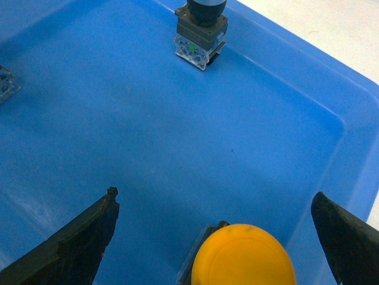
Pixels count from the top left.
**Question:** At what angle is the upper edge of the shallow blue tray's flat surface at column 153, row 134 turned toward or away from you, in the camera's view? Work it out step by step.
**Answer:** Normal (right, down, forward): x=0.09, y=-0.42, z=-0.90
Result: 27° away from me

